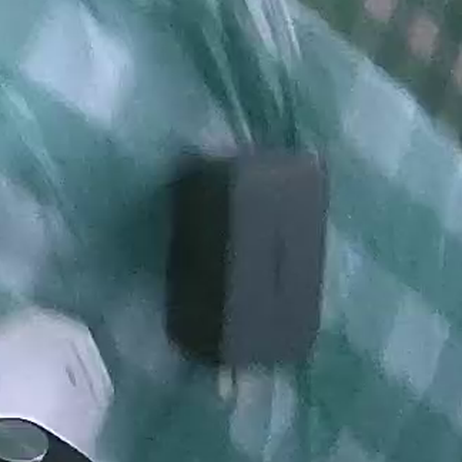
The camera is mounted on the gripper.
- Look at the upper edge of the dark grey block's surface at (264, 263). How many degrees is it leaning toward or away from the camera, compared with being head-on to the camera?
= 11° toward.
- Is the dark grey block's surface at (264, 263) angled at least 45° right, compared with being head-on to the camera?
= No.
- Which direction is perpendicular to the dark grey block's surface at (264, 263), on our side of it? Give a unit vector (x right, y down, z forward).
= [0.52, 0.13, -0.84]
